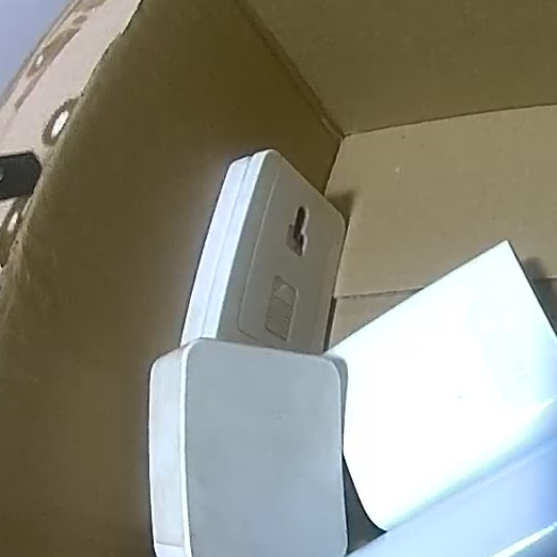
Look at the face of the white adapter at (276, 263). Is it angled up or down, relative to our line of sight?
Up
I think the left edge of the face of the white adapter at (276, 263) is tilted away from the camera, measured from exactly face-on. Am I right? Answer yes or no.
No
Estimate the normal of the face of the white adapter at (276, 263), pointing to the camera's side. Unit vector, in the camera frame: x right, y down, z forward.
(0.75, -0.11, -0.66)
